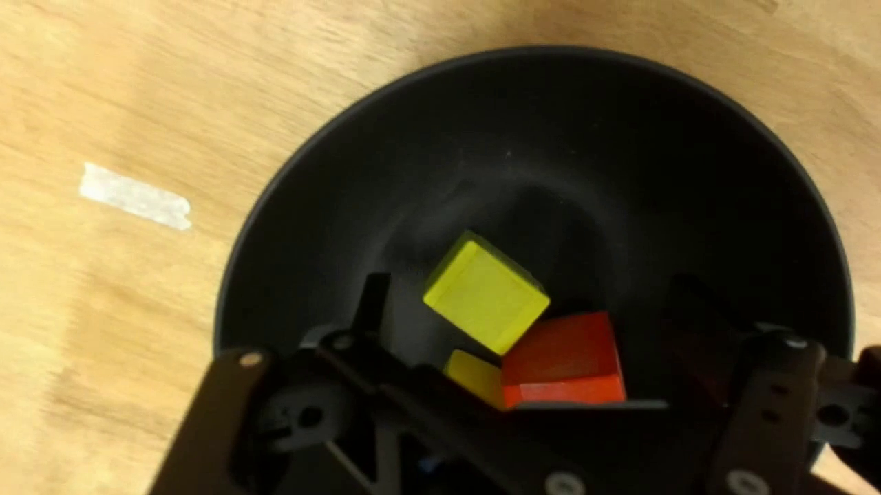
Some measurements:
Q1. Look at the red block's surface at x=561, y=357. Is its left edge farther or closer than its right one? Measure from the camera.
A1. Farther

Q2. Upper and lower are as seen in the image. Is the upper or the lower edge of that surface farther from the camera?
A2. Upper

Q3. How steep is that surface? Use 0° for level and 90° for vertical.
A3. 75 degrees

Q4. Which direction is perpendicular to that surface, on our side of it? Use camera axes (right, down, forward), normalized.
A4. [-0.41, -0.78, -0.47]

